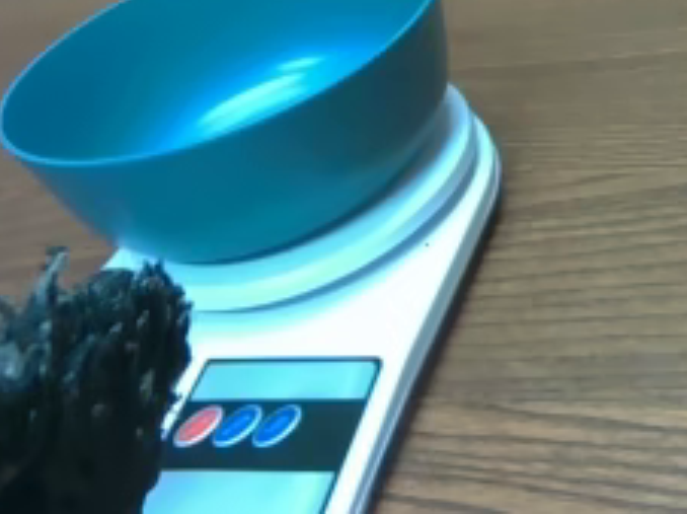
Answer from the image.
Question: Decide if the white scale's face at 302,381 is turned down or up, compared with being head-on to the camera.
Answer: Up

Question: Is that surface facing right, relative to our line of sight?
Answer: No

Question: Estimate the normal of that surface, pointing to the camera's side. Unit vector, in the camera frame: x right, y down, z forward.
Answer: (-0.37, -0.66, -0.65)

